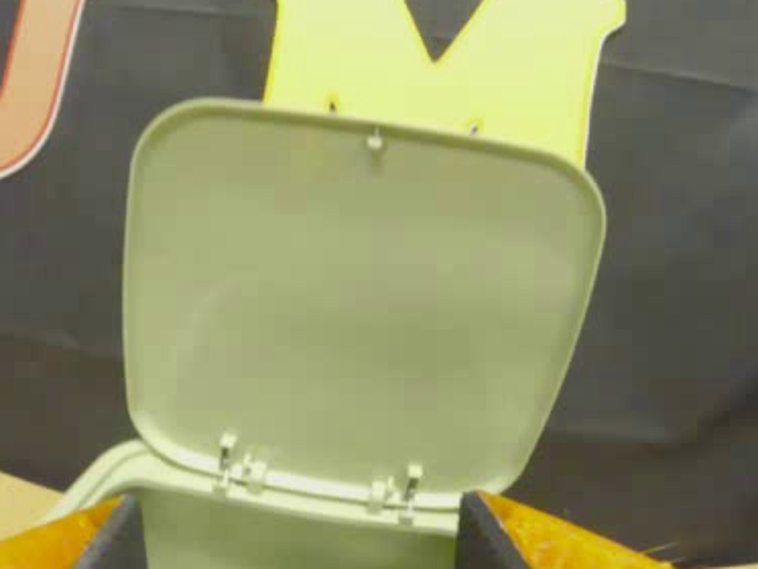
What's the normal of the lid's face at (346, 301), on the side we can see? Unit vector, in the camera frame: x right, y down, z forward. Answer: [-0.03, 0.35, -0.93]
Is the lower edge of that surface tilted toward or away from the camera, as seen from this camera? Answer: away from the camera
